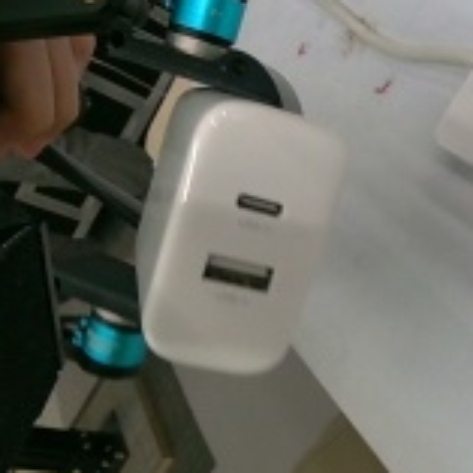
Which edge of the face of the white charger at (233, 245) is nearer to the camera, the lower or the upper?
upper
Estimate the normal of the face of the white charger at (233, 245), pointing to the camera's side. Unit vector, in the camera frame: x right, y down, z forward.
(0.05, 0.25, -0.97)
